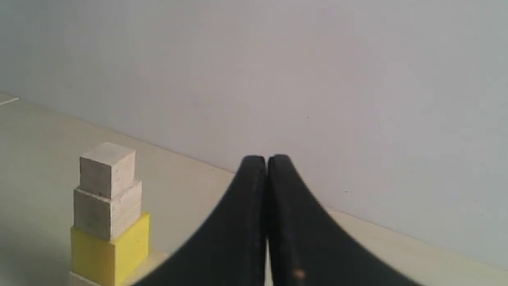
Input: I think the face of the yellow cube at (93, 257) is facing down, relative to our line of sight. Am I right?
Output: Yes.
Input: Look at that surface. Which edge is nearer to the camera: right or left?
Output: Right.
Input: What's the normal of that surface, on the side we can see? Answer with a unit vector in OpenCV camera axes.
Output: x=-0.40, y=0.36, z=-0.85
